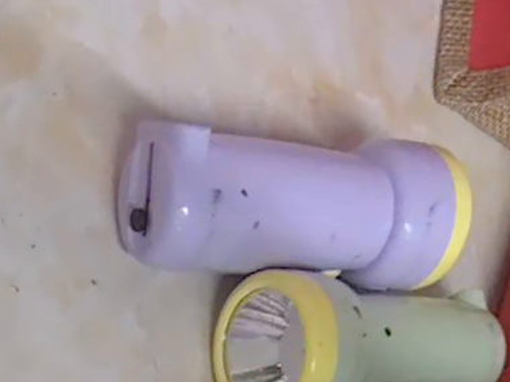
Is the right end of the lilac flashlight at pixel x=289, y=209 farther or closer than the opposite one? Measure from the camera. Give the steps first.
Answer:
Ends: right x=469, y=227; left x=117, y=192
Axis, left to right (right, down, forward): [0.78, 0.09, 0.62]
Result: farther
